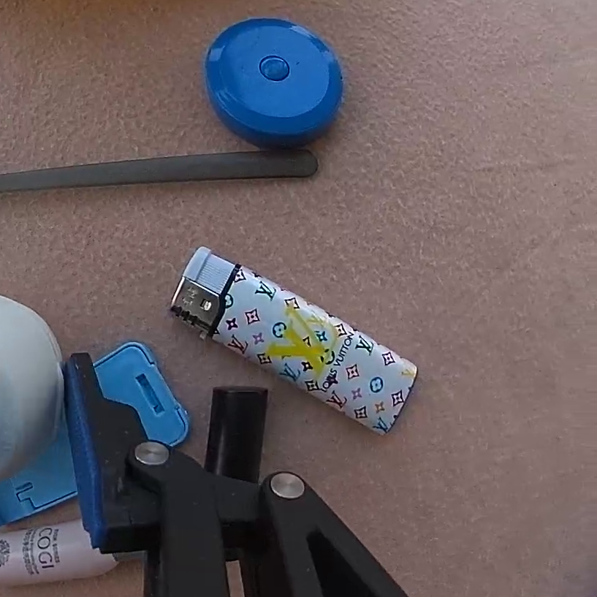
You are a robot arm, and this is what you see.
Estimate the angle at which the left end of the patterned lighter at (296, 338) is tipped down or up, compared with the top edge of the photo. 30 degrees up
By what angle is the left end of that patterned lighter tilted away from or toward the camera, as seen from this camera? 6 degrees toward the camera
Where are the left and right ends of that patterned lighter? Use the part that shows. (182, 274) and (405, 404)
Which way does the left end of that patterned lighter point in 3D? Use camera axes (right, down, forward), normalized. x=-0.88, y=-0.46, z=-0.07
